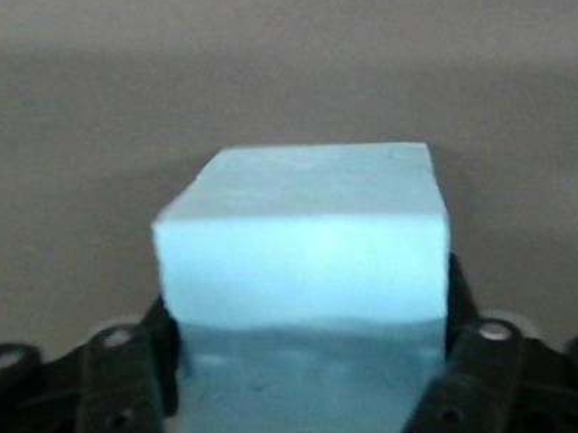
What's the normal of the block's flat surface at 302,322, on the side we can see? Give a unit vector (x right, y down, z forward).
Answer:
x=-0.14, y=0.42, z=-0.90
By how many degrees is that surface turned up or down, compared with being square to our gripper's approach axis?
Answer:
7° down
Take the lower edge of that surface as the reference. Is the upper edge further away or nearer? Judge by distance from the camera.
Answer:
Nearer
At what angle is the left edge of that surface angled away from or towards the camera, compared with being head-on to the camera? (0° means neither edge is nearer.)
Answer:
8° away
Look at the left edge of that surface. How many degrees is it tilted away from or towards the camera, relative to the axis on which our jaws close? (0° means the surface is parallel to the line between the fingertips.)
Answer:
2° away
